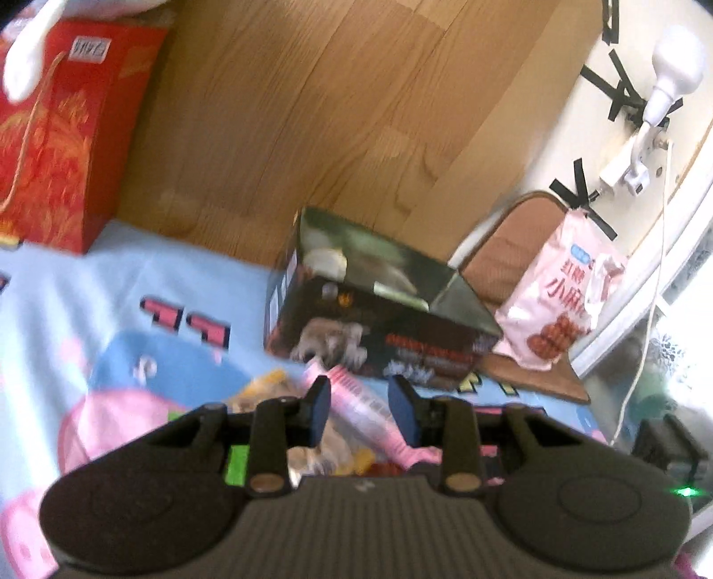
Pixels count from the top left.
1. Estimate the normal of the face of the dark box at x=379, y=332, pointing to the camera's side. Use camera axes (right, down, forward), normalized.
[0.17, 0.55, -0.82]
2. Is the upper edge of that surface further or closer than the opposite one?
closer
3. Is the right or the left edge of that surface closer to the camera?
the left edge
